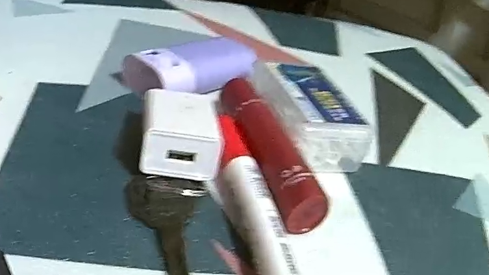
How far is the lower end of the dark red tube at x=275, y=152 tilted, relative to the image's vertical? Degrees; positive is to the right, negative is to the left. 30
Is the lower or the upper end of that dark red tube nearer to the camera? the lower end
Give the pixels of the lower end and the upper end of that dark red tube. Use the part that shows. x=314, y=228 and x=230, y=80
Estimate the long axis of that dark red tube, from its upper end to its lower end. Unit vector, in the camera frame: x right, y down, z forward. (0.34, 0.58, -0.74)
